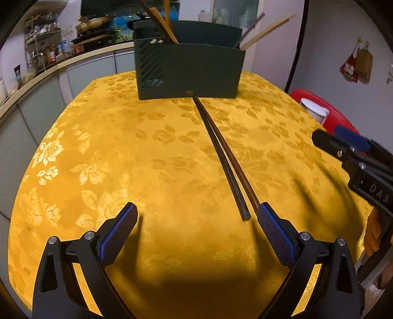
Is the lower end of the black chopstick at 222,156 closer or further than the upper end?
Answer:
closer
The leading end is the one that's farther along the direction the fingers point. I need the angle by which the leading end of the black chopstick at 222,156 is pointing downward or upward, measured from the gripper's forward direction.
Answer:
33° up
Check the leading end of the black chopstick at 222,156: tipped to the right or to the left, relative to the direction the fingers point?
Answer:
left
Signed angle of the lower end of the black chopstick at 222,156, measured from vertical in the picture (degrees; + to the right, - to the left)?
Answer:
23
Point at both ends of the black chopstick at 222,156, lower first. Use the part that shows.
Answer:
247,220 and 193,94
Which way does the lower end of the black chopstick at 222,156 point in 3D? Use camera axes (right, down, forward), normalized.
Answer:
x=0.20, y=0.72, z=-0.66
